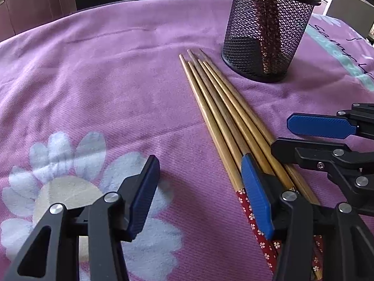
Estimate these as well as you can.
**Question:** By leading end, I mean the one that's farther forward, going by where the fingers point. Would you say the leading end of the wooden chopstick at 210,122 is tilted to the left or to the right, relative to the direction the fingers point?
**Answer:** To the left.

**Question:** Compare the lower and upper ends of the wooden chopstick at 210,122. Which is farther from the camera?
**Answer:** The upper end.

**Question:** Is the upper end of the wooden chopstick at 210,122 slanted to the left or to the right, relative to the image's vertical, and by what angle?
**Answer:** To the left by 24°.

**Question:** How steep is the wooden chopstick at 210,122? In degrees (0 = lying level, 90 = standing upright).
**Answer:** 2°.

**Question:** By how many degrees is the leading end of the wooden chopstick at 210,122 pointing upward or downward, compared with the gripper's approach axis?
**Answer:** Upward by 34°.

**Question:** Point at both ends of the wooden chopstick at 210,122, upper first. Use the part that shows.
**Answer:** 180,54 and 240,189

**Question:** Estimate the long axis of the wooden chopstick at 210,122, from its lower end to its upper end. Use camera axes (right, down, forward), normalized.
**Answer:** (-0.28, -0.82, 0.50)

